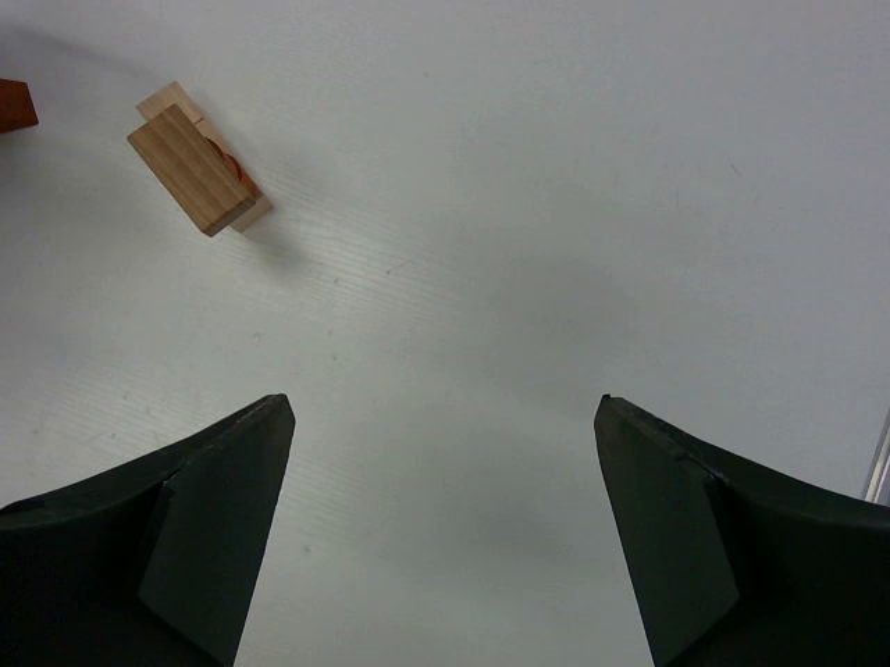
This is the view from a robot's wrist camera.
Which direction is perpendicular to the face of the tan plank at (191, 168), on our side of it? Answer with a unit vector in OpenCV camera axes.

(0.08, 0.01, -1.00)

